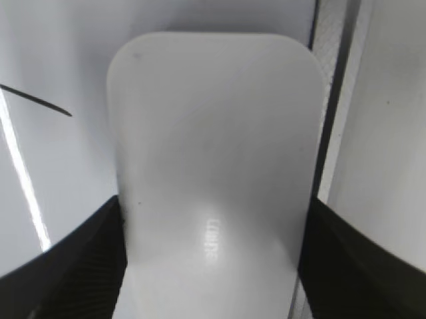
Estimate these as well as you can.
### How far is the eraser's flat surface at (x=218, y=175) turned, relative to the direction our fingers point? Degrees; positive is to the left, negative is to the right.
2

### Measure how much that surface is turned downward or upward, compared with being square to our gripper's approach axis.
5° upward

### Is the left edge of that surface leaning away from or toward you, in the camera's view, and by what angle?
1° toward me

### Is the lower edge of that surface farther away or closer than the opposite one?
farther away

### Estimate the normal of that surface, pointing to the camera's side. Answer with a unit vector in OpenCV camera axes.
(-0.01, 0.36, -0.93)

